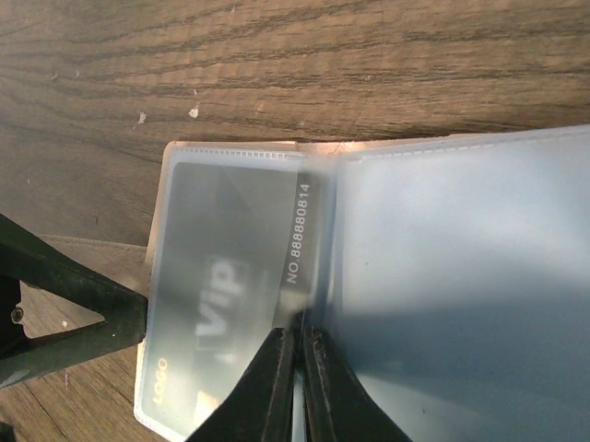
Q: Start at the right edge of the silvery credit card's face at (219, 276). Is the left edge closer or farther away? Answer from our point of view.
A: Farther away.
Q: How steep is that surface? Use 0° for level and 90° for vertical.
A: 4°.
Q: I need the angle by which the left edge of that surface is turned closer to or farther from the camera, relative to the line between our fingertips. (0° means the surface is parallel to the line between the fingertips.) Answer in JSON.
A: {"direction": "farther", "degrees": 29}
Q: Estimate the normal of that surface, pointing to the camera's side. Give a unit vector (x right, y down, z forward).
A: (-0.49, -0.06, -0.87)
